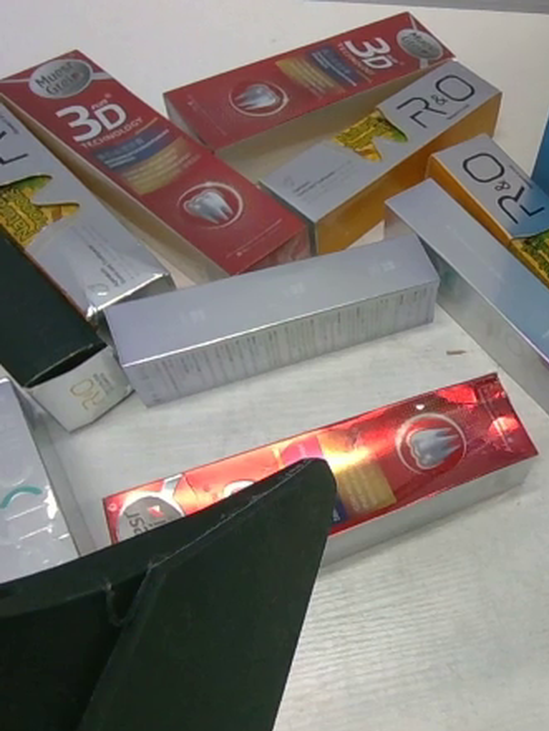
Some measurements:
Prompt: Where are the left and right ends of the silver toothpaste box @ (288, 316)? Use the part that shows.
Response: (121, 363) and (436, 274)

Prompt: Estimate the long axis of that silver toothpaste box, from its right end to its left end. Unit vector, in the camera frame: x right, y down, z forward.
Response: [-0.95, 0.32, -0.07]

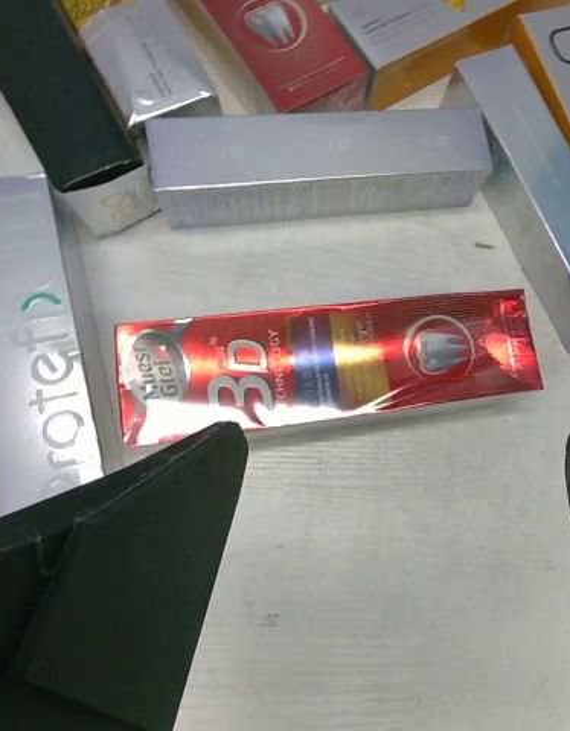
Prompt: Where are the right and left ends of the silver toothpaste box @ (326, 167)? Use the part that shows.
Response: (490, 157) and (152, 179)

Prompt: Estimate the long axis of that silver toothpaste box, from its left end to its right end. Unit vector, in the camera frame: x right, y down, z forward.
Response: [0.99, -0.14, 0.02]

